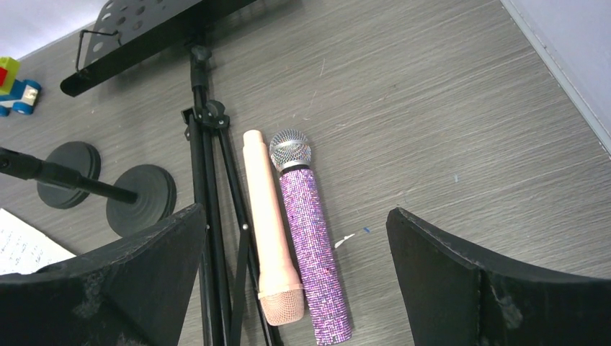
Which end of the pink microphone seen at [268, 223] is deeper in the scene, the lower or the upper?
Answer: Upper.
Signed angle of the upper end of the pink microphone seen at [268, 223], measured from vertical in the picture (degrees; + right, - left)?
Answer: -11
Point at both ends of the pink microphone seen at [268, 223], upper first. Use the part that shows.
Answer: [251, 130] and [286, 323]
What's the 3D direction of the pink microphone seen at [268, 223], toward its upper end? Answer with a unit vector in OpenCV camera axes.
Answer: x=-0.23, y=-0.86, z=0.45
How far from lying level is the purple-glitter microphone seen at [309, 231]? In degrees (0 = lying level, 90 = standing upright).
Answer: 3°.
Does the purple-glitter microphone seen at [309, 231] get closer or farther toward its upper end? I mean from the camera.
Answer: Farther.
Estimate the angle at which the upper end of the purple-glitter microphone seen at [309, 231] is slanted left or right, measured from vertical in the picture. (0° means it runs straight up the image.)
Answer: Left by 12°.
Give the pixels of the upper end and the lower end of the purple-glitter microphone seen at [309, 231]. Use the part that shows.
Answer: [287, 129] and [333, 344]
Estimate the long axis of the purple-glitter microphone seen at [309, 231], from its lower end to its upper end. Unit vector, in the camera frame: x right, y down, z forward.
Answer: x=-0.21, y=-0.93, z=0.31
